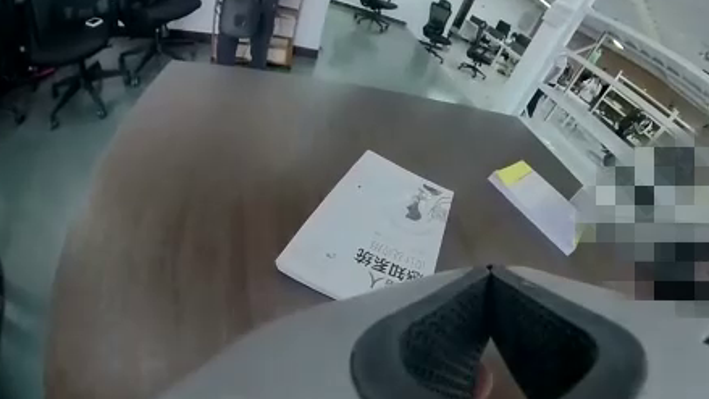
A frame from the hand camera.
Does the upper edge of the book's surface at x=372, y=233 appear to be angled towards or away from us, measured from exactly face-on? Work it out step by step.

Normal (right, down, forward): [0.14, -0.63, -0.77]
Result: Away from us.

